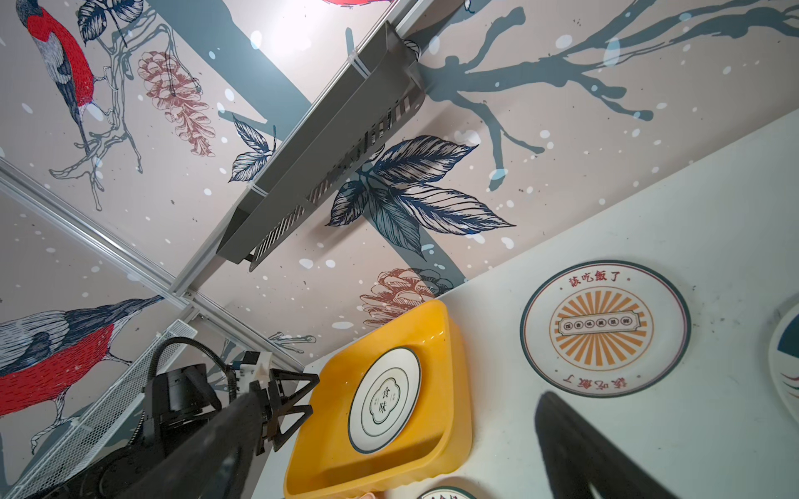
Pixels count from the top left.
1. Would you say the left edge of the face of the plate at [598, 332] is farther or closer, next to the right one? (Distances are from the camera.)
Farther.
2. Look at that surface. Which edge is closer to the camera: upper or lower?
The lower edge.
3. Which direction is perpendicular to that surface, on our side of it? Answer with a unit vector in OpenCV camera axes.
(-0.66, -0.64, -0.39)
